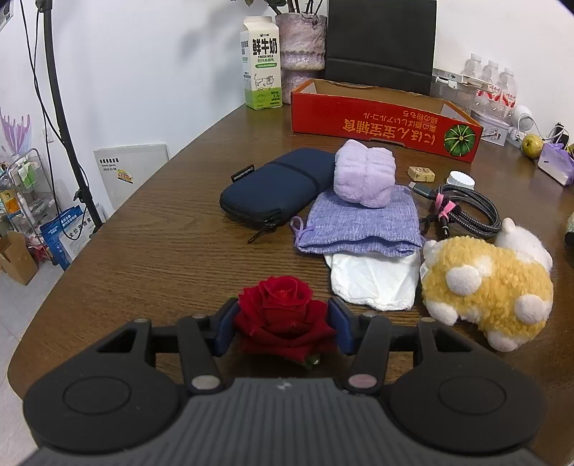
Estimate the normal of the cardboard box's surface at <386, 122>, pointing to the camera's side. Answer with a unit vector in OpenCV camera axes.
(-0.24, 0.65, -0.72)

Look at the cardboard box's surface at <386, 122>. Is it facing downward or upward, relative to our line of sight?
Down

